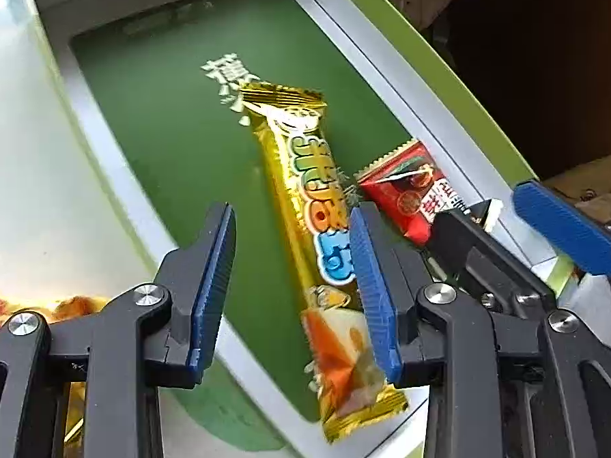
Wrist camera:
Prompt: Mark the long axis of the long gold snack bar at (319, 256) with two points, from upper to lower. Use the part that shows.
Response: (278, 75) and (360, 434)

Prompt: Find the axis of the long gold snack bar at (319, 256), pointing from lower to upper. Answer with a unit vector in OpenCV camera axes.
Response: x=-0.21, y=-0.95, z=0.25

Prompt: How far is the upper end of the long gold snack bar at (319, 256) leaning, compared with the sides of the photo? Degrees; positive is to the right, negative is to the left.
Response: -13

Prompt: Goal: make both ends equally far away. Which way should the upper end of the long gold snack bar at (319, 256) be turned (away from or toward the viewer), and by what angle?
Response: Turn it 12 degrees toward the viewer.

